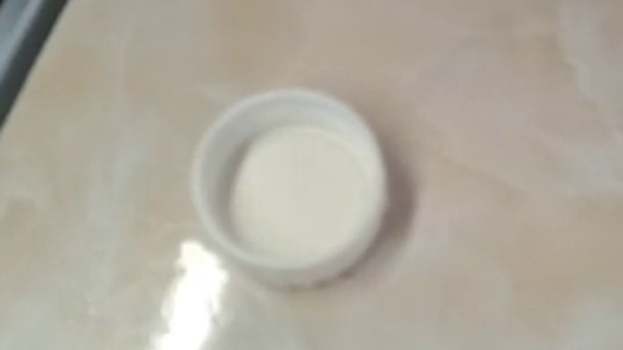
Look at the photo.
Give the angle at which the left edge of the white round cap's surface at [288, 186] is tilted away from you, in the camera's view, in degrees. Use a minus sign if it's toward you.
7
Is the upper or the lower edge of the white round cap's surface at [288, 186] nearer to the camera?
lower
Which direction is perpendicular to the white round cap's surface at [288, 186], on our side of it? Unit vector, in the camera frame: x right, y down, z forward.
[-0.10, -0.34, -0.94]
